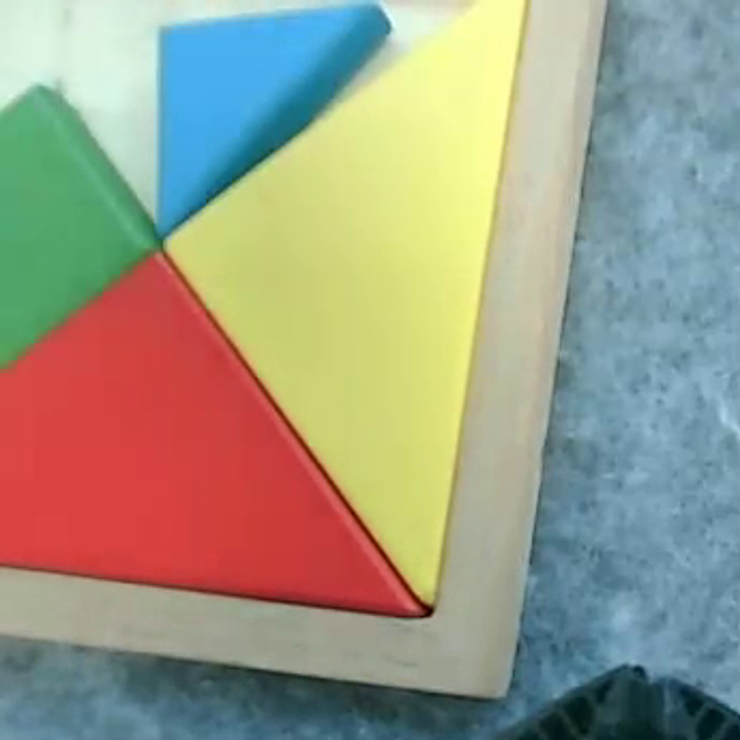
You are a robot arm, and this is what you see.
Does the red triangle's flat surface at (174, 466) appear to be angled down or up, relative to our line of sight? up
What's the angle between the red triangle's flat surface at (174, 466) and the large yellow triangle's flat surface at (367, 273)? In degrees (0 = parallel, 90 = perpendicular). 1°
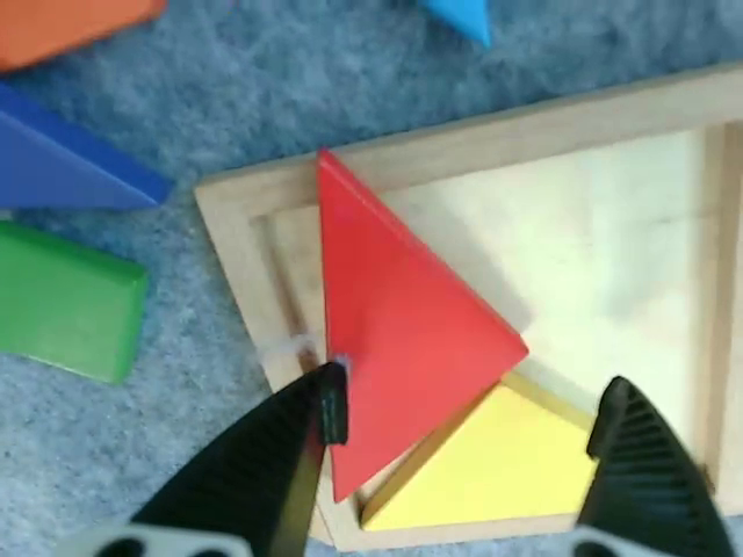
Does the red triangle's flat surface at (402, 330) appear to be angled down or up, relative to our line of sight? down
